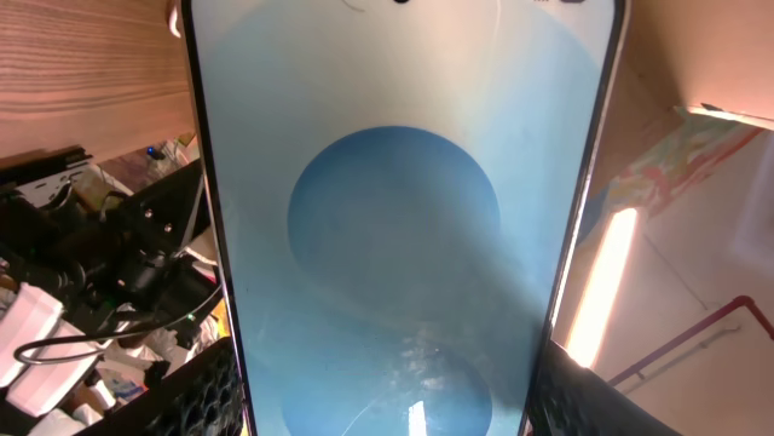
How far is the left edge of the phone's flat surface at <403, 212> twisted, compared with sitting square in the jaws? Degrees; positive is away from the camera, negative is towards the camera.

0

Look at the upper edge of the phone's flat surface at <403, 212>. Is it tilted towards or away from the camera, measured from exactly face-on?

towards

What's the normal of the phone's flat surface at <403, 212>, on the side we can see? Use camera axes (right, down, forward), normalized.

x=-0.01, y=0.35, z=-0.94

